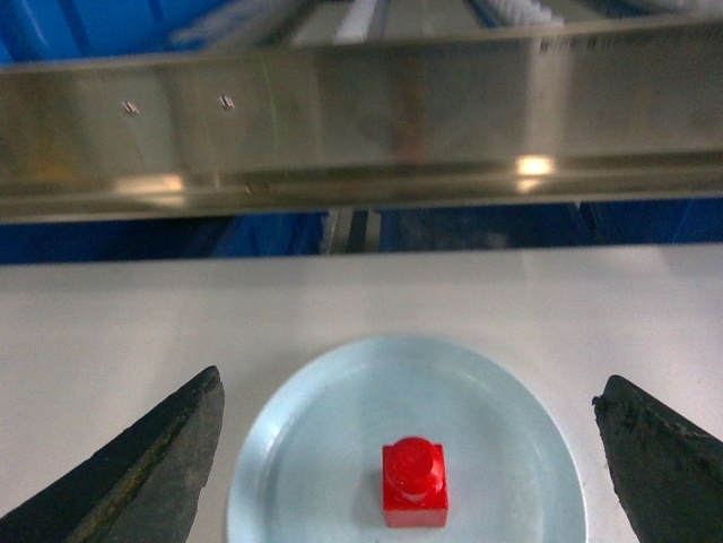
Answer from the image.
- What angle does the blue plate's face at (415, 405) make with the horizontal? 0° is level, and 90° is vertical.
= 4 deg
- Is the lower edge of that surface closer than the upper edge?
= yep
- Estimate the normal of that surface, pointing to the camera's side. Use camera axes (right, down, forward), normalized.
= x=-0.10, y=-0.66, z=-0.75
